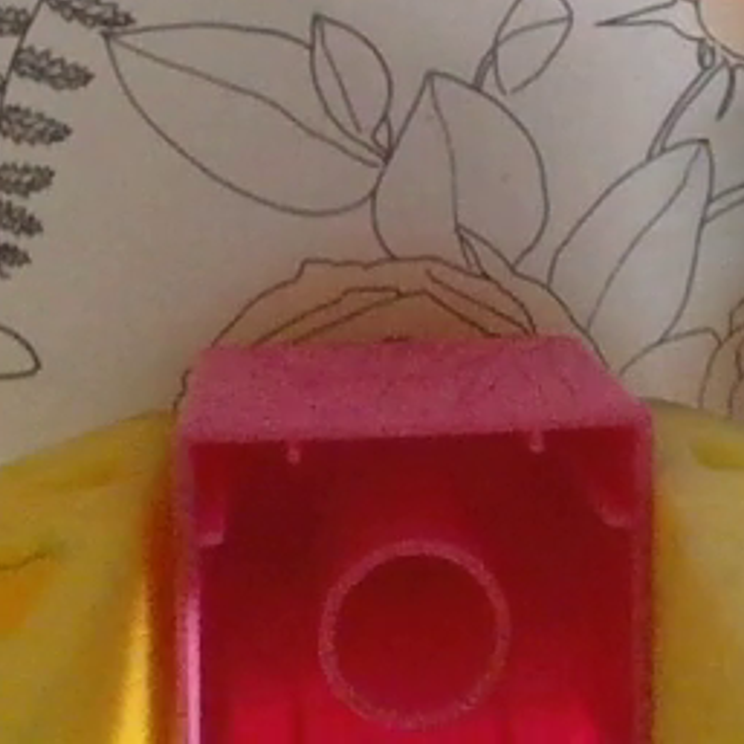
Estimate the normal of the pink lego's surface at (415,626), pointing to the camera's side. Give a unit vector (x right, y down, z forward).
[0.05, 0.27, -0.96]
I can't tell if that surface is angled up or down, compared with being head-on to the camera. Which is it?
Down
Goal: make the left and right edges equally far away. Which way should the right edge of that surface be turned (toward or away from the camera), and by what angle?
Turn it 5° toward the camera
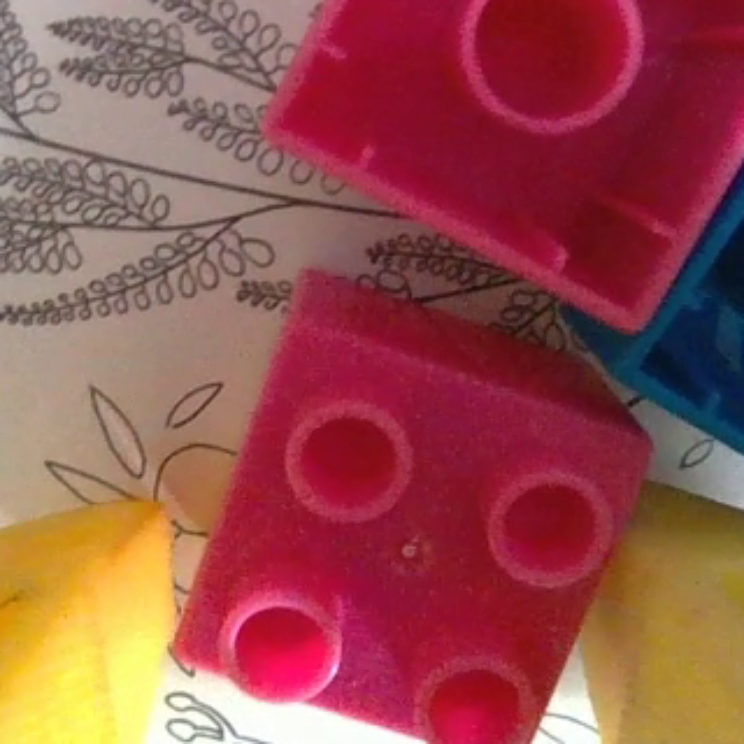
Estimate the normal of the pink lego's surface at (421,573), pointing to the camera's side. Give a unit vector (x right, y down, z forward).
[-0.01, 0.33, -0.95]
